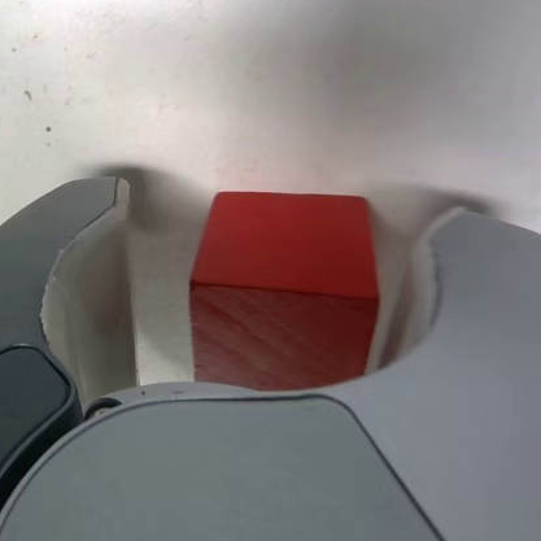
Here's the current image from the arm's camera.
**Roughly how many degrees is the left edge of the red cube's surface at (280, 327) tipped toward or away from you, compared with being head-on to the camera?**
Away from me by 6°.

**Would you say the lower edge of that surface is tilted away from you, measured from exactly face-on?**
Yep.

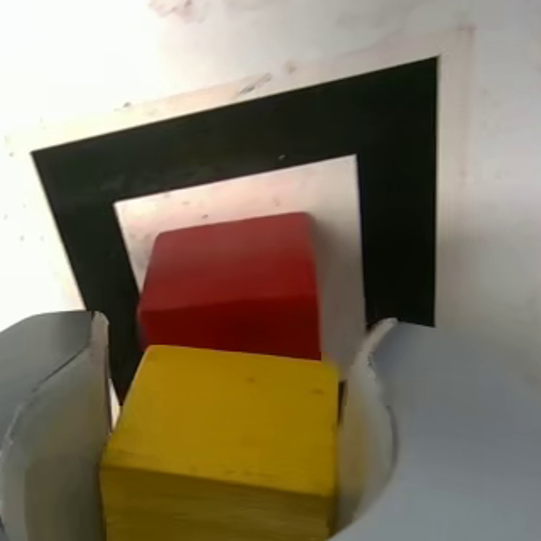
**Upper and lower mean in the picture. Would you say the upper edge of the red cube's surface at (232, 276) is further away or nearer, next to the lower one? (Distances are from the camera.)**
Further away.

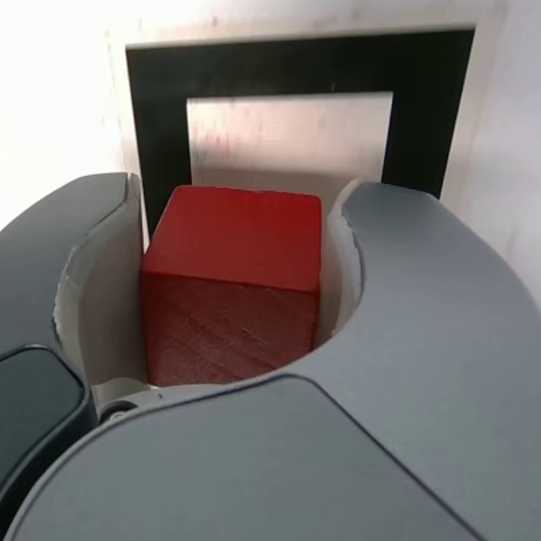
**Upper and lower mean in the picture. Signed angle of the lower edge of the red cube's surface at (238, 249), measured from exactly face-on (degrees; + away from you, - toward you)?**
-52

